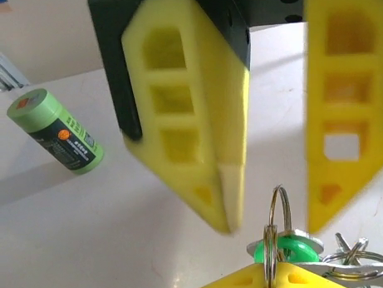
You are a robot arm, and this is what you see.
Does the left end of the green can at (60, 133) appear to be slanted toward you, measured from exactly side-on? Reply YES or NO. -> YES
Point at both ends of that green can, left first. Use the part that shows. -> (21, 96) and (95, 167)
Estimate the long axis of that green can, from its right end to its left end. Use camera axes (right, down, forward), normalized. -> x=-0.41, y=-0.65, z=-0.64
